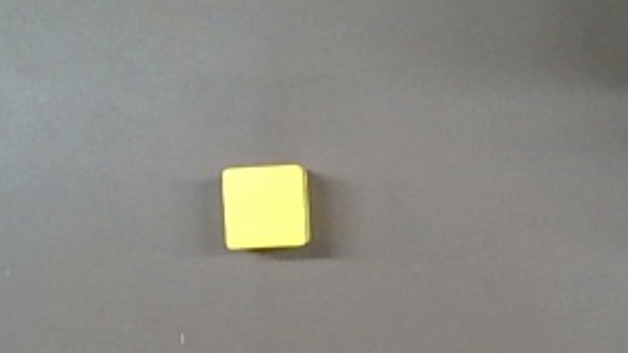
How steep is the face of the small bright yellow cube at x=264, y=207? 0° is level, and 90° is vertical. 2 degrees.
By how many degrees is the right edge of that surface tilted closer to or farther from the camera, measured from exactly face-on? 7 degrees closer to the camera.
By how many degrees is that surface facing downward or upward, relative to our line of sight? 1 degree upward.
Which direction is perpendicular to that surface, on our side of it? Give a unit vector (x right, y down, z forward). [-0.06, -0.05, -1.00]
